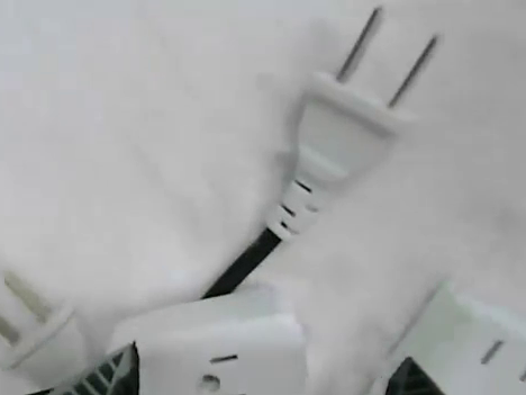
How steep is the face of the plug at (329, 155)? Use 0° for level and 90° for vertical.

2°

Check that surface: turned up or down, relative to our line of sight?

Down

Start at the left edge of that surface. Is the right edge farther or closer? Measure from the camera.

Farther

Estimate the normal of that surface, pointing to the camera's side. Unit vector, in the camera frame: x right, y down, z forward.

[0.22, 0.31, -0.93]

